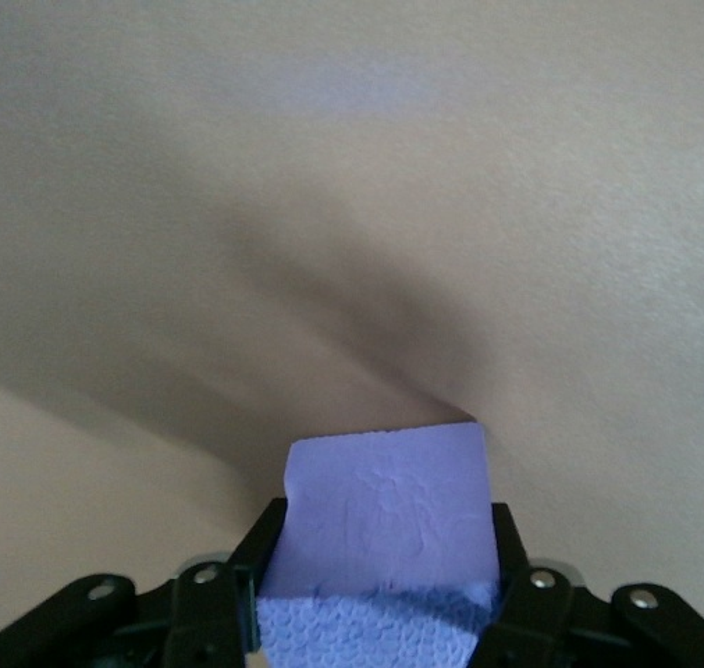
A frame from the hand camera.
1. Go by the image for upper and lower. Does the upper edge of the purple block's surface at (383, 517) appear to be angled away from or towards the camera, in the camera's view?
Away from the camera
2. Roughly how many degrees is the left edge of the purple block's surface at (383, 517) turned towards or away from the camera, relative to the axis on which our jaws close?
6 deg away from the camera
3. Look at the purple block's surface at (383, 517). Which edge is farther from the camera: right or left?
The left edge
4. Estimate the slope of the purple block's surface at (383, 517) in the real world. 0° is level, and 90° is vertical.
83 deg
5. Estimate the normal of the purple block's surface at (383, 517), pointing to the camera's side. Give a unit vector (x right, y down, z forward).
x=-0.19, y=-0.84, z=-0.50
